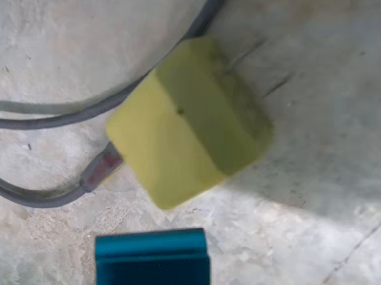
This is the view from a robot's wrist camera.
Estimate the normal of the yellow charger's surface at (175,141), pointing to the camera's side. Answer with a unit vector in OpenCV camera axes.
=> (-0.43, 0.34, -0.84)
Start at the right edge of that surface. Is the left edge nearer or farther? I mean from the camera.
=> farther
